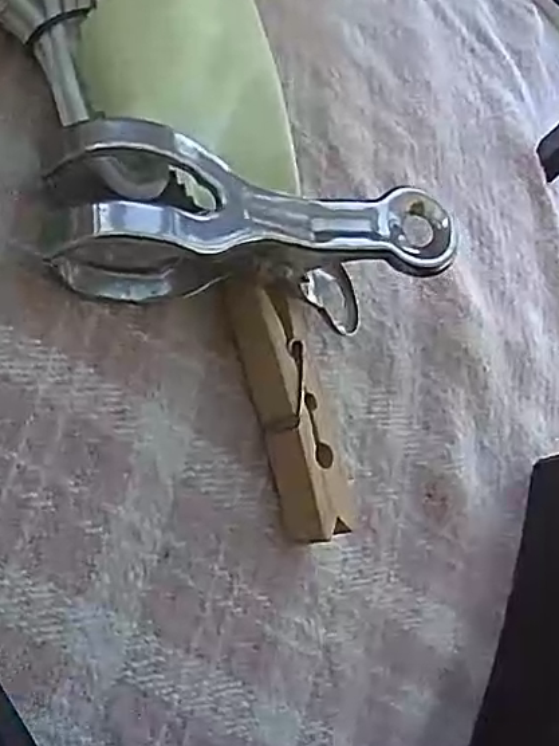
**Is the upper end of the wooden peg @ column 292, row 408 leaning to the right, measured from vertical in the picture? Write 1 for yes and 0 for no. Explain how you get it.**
Ends: upper column 253, row 275; lower column 322, row 543
Result: 0

